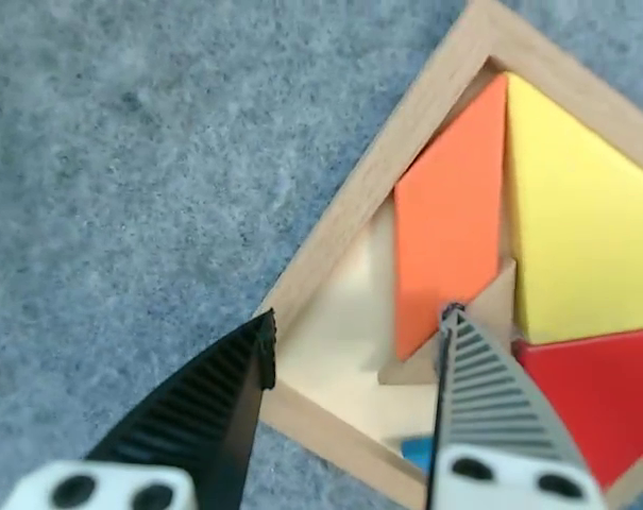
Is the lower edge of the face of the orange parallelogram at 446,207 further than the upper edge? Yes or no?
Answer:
yes
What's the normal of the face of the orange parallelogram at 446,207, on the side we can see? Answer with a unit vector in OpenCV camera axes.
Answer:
[-0.06, 0.27, -0.96]
